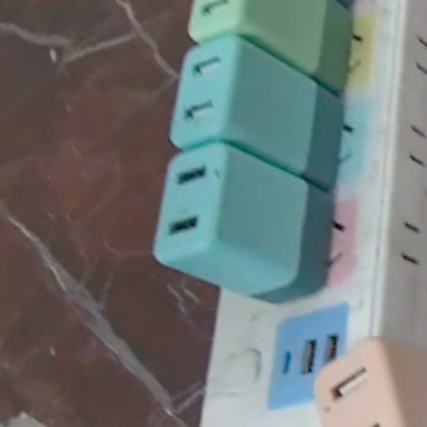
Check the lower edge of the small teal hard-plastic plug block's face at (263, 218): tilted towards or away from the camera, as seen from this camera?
Towards
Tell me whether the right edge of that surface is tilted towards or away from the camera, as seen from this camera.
Away
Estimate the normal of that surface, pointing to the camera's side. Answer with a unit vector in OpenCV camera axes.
[0.60, -0.24, -0.76]
